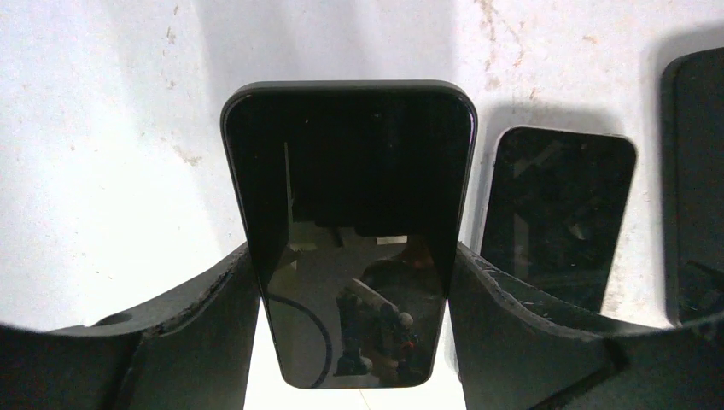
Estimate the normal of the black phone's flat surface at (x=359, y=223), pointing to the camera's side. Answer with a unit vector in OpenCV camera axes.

(0.00, 0.53, -0.85)

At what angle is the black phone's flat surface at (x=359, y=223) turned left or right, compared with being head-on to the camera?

0°

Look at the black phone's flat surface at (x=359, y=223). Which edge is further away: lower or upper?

lower

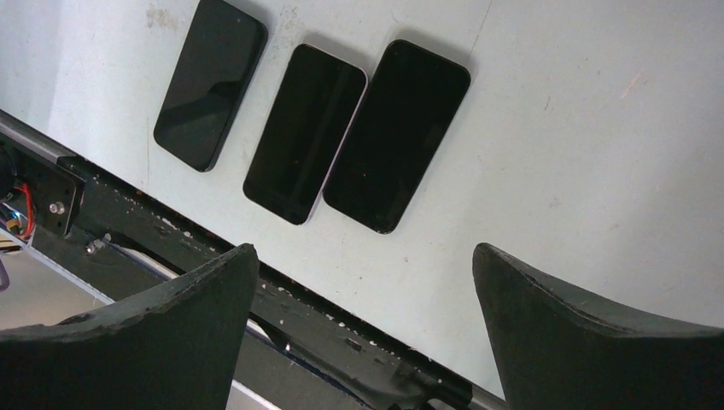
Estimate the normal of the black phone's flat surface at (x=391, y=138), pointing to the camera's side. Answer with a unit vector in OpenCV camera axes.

(-0.26, 0.18, -0.95)

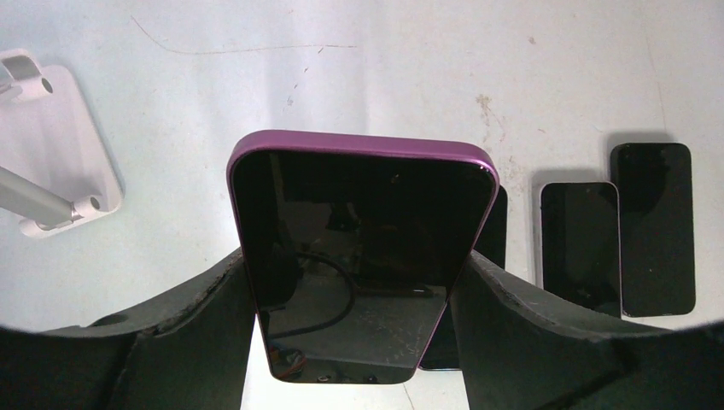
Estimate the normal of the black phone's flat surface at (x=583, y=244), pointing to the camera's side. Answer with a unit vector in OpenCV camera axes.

(0.12, -0.03, -0.99)

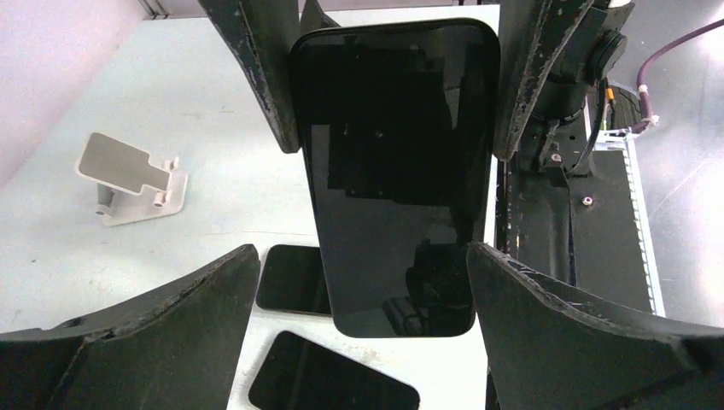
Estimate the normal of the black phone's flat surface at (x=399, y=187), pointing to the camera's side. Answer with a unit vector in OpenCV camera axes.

(-0.10, 0.47, -0.88)

